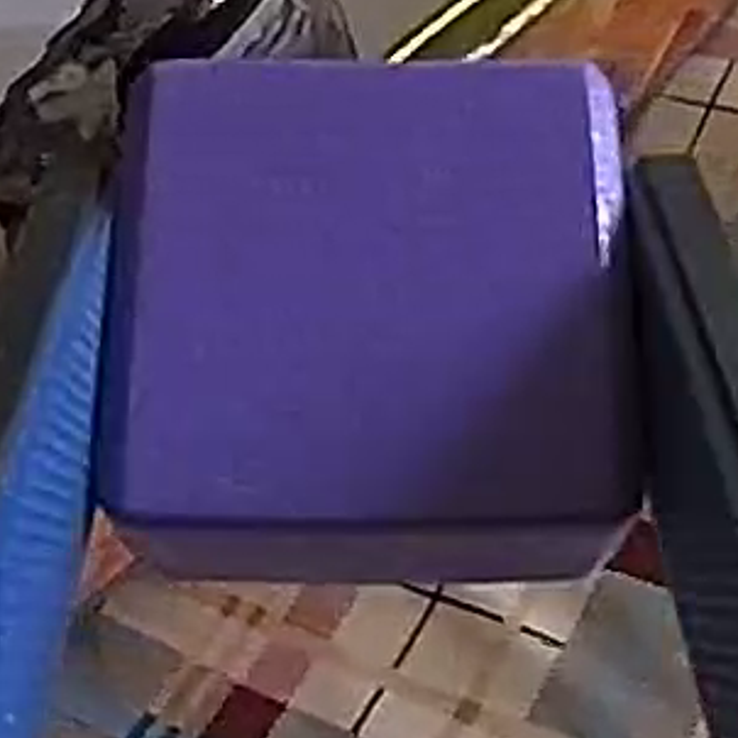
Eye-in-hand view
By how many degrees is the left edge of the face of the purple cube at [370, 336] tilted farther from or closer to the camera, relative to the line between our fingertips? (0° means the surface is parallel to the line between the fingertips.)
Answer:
2° farther from the camera
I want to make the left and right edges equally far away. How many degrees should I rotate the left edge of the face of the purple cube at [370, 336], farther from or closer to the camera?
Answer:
Turn it 1° closer to the camera
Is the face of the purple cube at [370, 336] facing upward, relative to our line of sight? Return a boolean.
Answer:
True
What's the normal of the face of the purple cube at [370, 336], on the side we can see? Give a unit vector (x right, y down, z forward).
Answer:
(-0.02, -0.31, -0.95)
